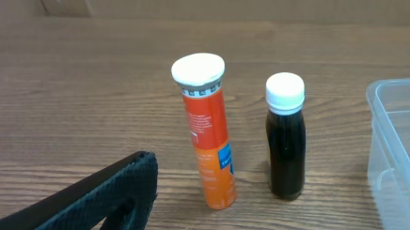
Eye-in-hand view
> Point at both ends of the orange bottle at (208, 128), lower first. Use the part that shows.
(222, 208) and (196, 53)
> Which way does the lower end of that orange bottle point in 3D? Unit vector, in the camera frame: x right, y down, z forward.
(0.14, 0.77, 0.63)
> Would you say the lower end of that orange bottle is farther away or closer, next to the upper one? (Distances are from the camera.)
farther away
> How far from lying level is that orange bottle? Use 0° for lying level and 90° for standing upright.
89°
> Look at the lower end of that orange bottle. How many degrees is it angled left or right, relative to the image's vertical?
right by 9°
